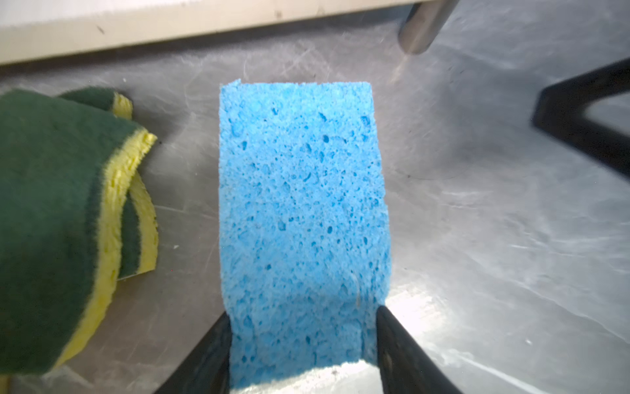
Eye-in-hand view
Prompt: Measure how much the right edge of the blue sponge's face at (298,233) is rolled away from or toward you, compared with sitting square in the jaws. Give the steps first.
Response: Normal (right, down, forward): (0.12, -0.21, -0.97)
Line between the fingertips: (1.00, 0.00, 0.05)
Result: Away from me by 5°

